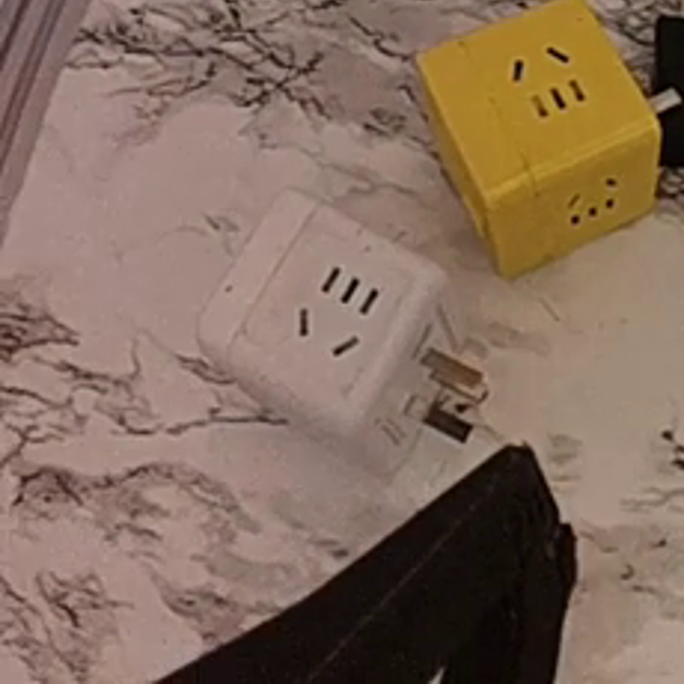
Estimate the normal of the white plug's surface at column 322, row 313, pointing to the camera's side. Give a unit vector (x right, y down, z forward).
x=-0.21, y=-0.30, z=-0.93

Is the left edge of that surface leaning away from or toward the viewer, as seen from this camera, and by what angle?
14° away from the viewer

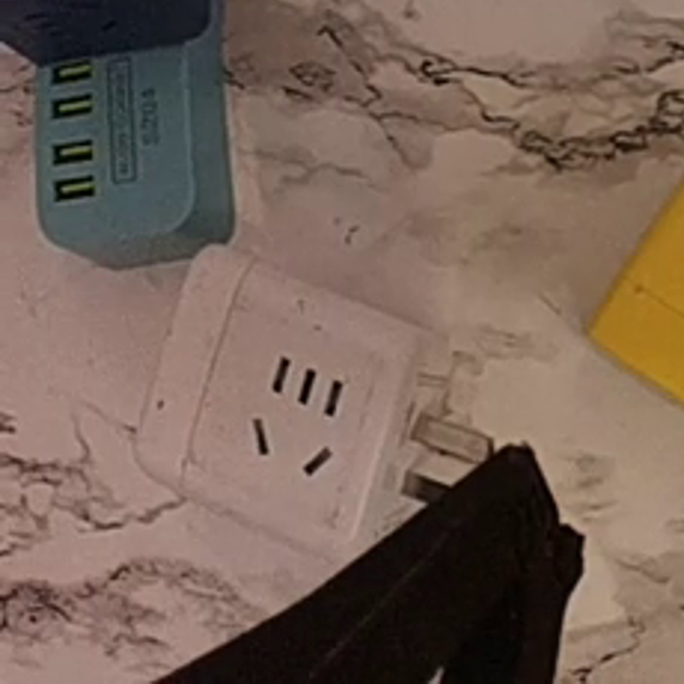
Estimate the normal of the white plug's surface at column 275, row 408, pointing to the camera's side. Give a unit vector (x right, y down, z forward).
x=-0.25, y=-0.04, z=-0.97

